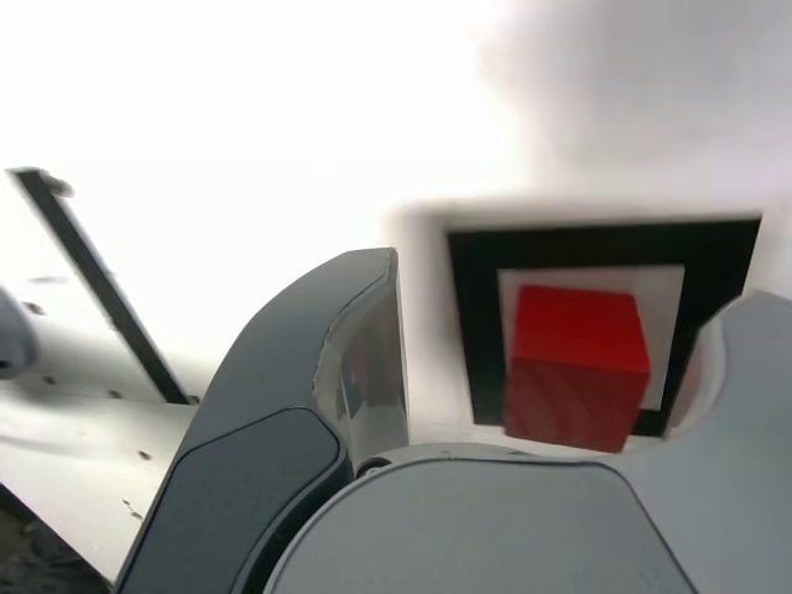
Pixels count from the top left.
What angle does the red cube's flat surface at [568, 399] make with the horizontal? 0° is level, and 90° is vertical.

2°

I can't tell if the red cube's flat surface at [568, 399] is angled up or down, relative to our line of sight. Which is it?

Down

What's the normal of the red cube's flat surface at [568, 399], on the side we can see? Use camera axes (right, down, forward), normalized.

(-0.25, 0.57, -0.79)

